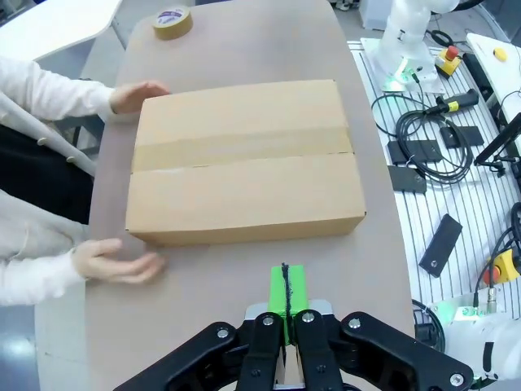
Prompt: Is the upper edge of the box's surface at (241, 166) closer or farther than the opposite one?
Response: farther

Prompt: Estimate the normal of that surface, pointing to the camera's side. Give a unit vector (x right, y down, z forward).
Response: (-0.05, -0.34, -0.94)

